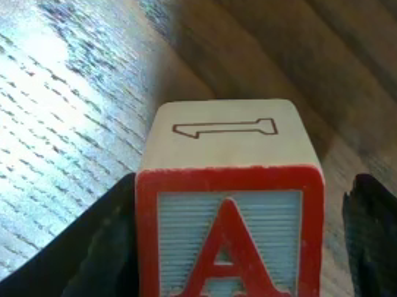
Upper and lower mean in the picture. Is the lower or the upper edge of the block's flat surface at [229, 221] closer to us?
Upper.

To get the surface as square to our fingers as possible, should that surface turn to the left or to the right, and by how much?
Turn it 3° left.

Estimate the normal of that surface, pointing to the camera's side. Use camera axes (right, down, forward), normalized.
(-0.04, 0.39, -0.92)

